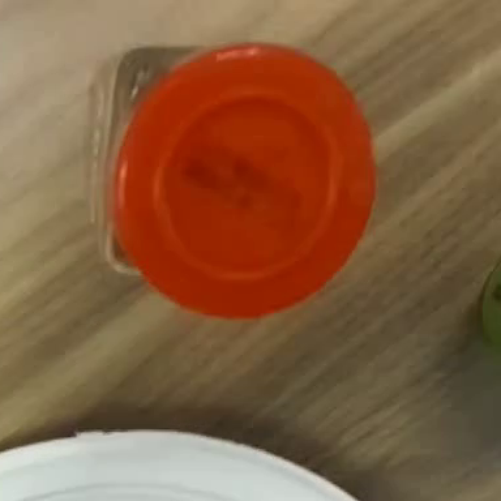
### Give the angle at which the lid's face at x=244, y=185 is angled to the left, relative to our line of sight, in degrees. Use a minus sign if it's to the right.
-11

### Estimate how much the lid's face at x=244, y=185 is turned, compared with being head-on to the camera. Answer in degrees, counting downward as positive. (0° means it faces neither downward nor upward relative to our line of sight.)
6

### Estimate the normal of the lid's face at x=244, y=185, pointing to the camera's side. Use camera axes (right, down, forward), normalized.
(0.19, 0.17, -0.97)

